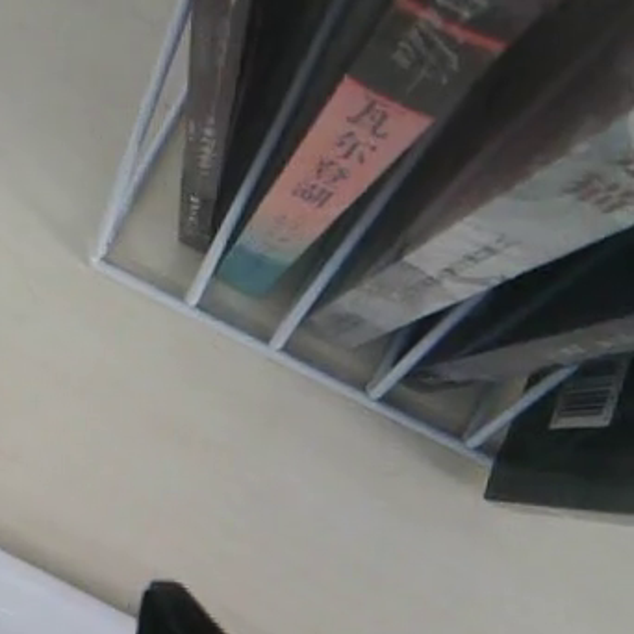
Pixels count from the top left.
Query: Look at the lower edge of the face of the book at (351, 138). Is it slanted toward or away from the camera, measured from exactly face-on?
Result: away
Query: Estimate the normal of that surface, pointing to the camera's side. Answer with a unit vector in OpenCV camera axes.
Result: x=-0.49, y=0.82, z=-0.29
